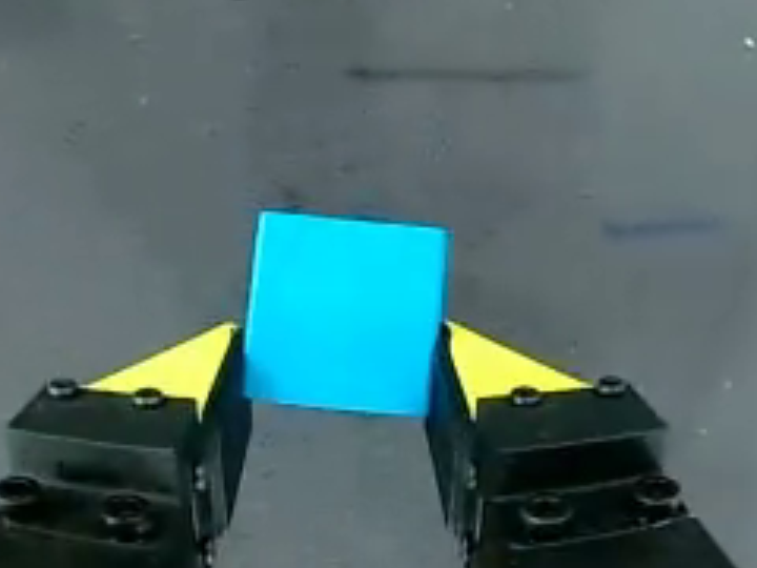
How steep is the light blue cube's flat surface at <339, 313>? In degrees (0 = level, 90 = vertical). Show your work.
Normal (right, down, forward): [0.06, -0.02, -1.00]
Up: [0.13, 0.04, -0.99]
Result: 5°

